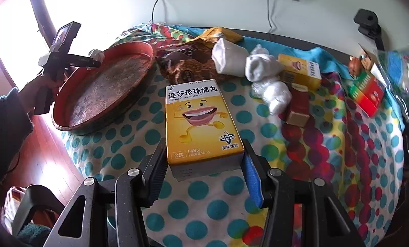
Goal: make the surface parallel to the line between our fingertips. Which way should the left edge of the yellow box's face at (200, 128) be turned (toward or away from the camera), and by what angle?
turn it toward the camera by 4 deg

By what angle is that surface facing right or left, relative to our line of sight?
left by 6 deg

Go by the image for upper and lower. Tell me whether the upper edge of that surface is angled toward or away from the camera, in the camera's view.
away

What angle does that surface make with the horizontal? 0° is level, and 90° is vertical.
5 deg

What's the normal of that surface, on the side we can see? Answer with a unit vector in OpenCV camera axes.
(-0.06, -0.57, -0.82)

